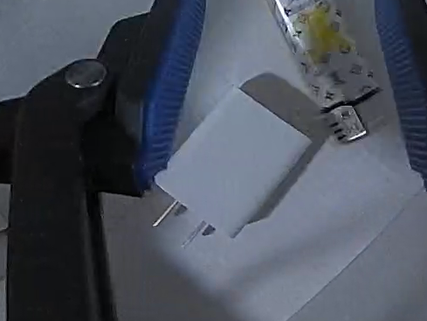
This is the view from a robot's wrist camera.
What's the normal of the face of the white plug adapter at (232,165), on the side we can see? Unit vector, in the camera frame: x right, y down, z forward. (-0.17, 0.05, -0.98)
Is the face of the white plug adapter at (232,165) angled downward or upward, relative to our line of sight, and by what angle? 3 degrees down
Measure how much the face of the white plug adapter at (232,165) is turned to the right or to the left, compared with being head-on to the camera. 8 degrees left
